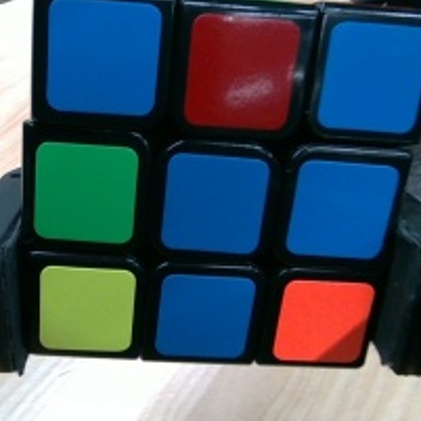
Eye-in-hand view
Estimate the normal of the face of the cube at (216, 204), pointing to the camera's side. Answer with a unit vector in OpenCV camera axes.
[0.12, 0.34, -0.93]
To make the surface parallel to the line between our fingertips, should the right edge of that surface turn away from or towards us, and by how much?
Turn it 1° away from us
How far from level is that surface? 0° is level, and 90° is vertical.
62°
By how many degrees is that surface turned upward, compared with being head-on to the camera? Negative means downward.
-19
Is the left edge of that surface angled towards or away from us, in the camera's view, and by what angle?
8° towards
